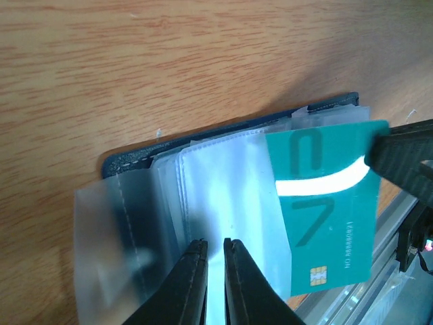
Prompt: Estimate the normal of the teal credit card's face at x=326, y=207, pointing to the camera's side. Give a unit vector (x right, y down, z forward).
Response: [0.08, 0.36, -0.93]

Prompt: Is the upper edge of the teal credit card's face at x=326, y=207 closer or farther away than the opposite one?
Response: Closer

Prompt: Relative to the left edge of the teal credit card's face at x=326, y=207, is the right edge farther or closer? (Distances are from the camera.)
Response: Farther

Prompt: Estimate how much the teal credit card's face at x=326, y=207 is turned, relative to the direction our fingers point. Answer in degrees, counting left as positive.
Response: -5

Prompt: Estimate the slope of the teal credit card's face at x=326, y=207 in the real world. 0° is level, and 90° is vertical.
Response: 36 degrees

